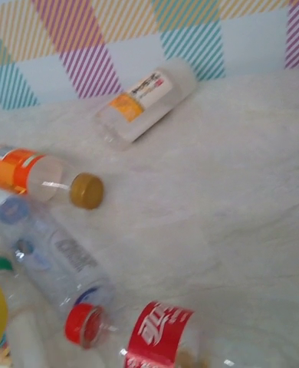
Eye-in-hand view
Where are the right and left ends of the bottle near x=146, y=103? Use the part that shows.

x=190, y=67 and x=103, y=138

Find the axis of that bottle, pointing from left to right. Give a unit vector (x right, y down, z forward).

x=0.69, y=-0.65, z=0.31

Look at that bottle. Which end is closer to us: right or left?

left

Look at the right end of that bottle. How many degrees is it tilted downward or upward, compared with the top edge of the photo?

up by 39 deg

